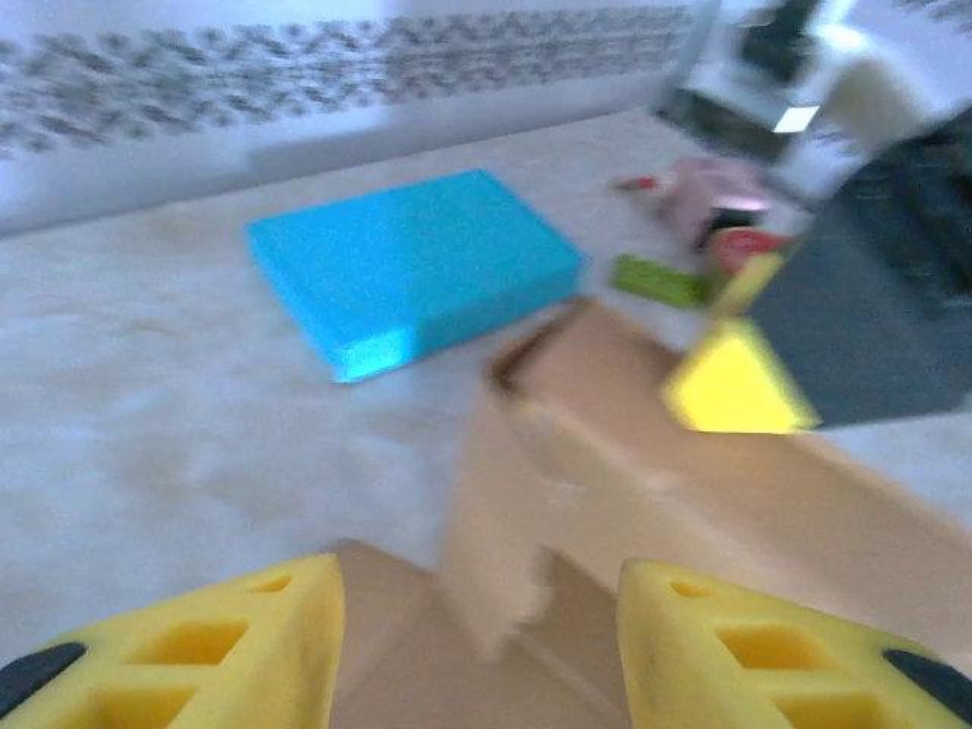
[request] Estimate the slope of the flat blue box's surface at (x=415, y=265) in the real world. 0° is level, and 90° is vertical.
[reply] 1°.
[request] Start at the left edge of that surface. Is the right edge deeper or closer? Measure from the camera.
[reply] Deeper.
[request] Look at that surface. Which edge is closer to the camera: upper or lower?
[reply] Lower.
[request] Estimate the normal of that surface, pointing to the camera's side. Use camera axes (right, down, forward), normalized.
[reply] x=0.20, y=-0.65, z=-0.73
